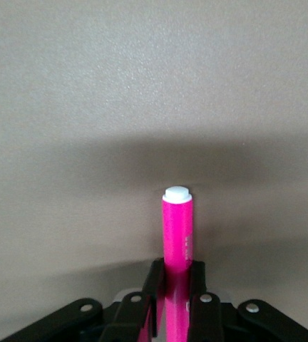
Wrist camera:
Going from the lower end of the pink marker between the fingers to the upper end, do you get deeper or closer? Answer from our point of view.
Closer
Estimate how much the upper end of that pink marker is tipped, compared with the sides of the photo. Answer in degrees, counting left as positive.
-1
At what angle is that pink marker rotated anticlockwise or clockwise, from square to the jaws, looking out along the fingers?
Clockwise by 3°
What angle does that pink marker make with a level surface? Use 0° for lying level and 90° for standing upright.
0°
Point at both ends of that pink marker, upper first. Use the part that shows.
<178, 186> and <176, 341>
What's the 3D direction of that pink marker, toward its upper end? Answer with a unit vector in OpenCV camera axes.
(0.00, -0.98, -0.20)
